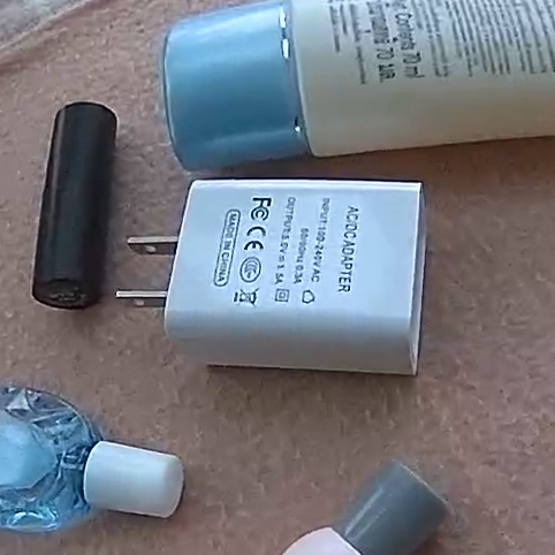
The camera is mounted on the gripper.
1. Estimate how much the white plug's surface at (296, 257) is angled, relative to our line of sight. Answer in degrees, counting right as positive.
-13
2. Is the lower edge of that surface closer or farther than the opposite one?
Closer
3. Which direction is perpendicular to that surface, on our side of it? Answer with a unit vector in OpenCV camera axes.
(-0.22, -0.41, -0.88)
